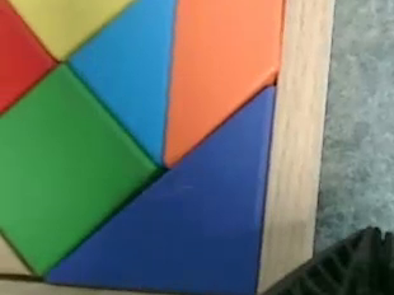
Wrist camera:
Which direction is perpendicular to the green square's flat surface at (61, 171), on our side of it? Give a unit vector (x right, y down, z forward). (-0.40, -0.11, -0.91)
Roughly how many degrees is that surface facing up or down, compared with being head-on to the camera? up by 5 degrees
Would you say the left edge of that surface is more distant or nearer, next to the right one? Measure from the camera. more distant
